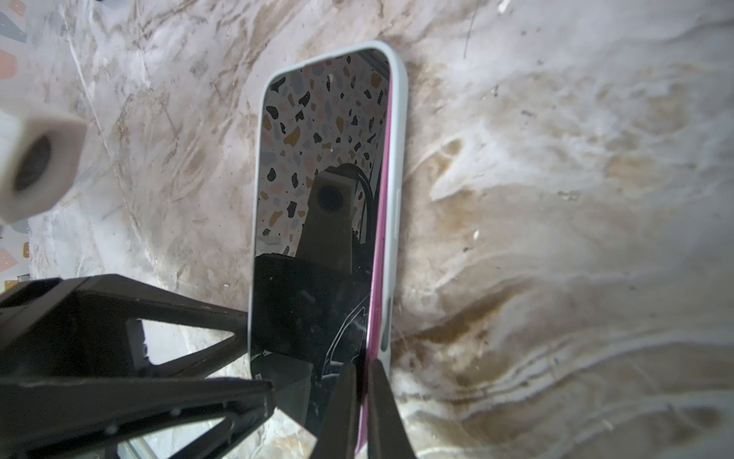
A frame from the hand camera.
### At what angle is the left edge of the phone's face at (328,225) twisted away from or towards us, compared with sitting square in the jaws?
away by 31°

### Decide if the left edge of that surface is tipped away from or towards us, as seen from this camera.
away

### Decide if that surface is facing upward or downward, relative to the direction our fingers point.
up

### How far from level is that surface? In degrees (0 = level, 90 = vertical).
3°

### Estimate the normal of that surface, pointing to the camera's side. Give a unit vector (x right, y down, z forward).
[-0.50, 0.01, -0.87]

